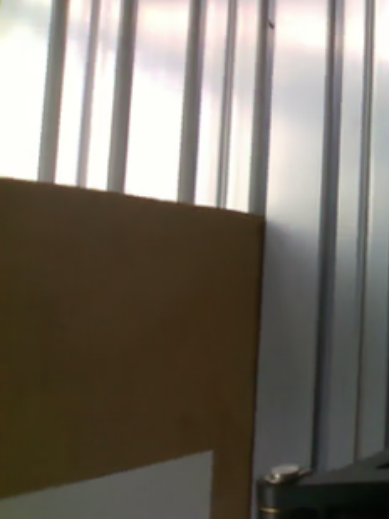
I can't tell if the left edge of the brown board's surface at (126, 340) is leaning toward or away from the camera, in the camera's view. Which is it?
toward
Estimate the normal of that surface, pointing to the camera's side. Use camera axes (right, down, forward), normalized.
(0.70, 0.01, -0.71)
